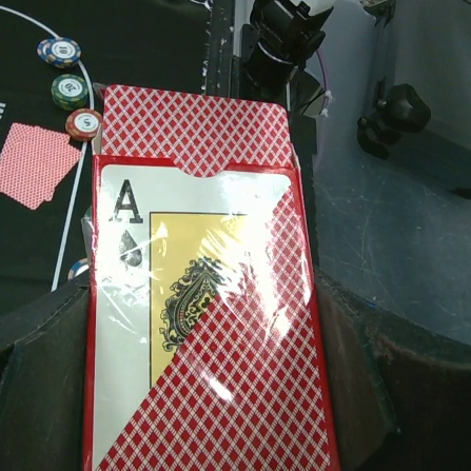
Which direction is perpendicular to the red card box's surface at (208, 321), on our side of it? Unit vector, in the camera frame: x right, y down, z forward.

[0.21, -0.30, -0.93]

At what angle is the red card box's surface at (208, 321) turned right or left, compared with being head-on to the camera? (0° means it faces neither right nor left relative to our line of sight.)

9 degrees right.

